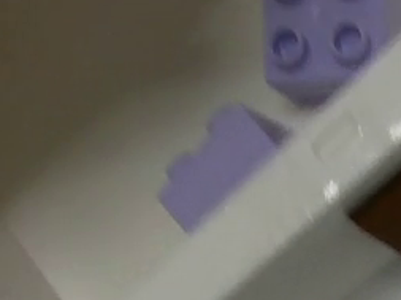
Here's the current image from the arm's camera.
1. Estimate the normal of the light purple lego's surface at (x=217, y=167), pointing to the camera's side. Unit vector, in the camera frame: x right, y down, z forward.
(-0.54, -0.20, -0.82)
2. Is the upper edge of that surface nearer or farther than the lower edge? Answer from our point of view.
Farther
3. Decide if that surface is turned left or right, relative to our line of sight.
Left
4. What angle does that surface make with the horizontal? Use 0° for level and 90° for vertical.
4°
